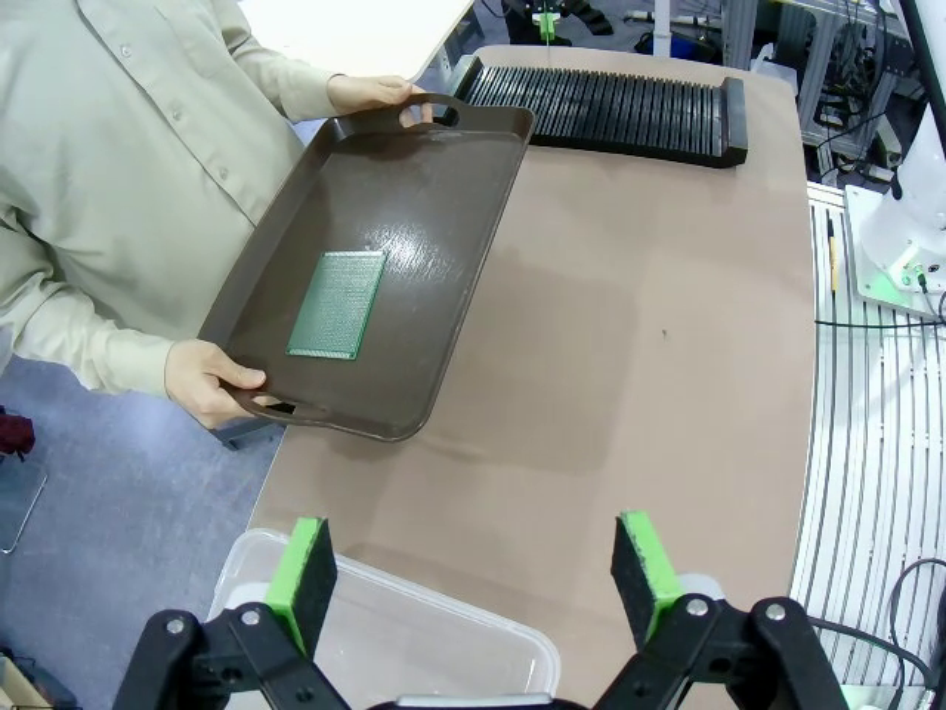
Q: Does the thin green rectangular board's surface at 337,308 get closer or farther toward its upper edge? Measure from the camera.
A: Farther
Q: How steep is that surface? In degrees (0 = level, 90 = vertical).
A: 3°
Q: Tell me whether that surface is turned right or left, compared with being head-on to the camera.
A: Left
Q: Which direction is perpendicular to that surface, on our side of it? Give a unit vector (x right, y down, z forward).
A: x=-0.25, y=-0.44, z=-0.86
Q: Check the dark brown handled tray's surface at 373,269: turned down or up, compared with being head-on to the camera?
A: Up
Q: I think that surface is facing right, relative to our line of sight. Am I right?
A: No
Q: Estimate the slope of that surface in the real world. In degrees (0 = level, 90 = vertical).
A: 3°
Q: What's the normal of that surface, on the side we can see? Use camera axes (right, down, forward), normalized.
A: x=-0.24, y=-0.44, z=-0.87
